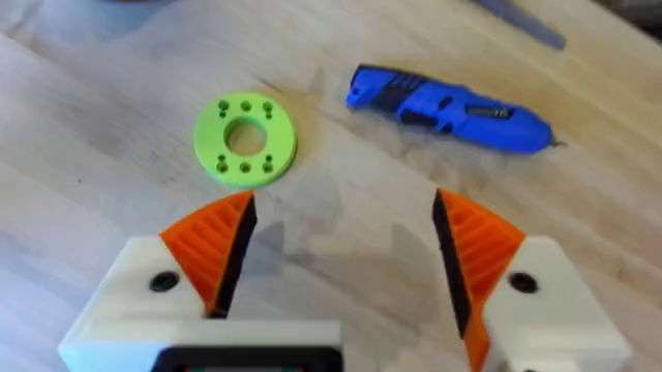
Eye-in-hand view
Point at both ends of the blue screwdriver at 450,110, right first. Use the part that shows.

560,143 and 351,80

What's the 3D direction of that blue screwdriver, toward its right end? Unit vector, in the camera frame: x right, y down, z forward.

(0.96, 0.28, 0.03)

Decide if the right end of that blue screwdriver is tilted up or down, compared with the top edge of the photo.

Down.

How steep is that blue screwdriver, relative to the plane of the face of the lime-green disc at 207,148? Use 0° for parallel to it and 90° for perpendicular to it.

4 degrees.

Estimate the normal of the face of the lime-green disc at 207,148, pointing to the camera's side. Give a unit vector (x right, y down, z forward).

(0.16, -0.20, -0.97)

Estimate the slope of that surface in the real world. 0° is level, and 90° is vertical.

0 degrees.

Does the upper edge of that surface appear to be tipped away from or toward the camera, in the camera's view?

Away.

